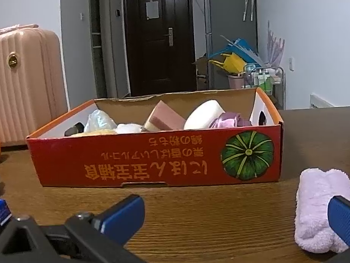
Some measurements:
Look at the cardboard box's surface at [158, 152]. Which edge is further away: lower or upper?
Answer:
lower
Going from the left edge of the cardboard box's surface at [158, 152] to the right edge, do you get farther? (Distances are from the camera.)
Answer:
no
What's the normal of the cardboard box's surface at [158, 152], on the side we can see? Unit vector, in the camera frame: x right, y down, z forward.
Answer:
[-0.16, 0.37, -0.92]
